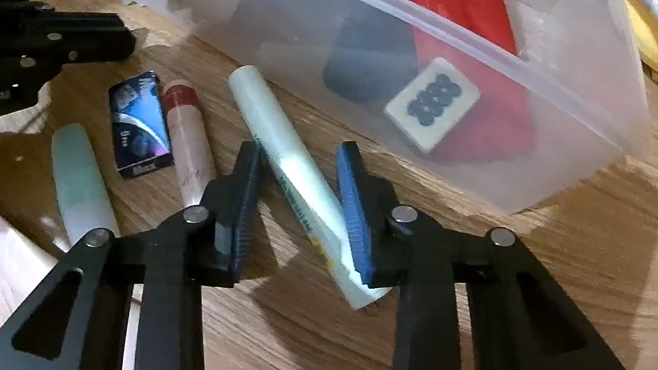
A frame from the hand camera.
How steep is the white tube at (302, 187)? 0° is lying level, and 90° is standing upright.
2°.
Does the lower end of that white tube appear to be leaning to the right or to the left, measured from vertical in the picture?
Right.
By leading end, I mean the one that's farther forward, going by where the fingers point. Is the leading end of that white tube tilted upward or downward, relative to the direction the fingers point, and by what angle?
34° up.
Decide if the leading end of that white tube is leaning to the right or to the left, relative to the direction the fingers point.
Left.
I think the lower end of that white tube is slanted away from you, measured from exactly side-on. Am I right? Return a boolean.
False
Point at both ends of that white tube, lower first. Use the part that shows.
(369, 303) and (240, 67)
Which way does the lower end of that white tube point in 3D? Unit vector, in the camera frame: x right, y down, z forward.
[0.48, 0.83, -0.28]
